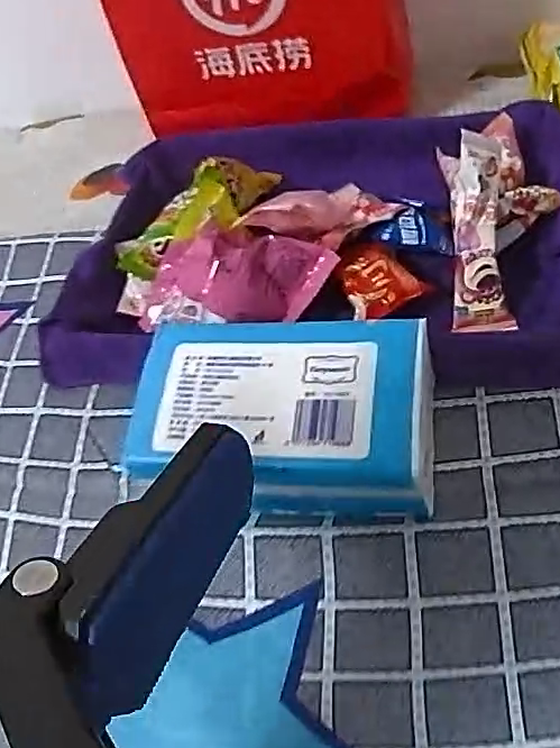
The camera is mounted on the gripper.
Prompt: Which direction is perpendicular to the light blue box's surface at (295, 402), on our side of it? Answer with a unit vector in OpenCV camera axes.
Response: [-0.30, -0.51, -0.81]

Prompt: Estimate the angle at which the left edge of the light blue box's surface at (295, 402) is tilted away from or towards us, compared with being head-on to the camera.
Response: 19 deg away.

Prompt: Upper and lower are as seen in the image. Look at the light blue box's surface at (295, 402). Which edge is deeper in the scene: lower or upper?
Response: Upper.

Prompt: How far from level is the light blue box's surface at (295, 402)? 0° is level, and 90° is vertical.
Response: 4 deg.

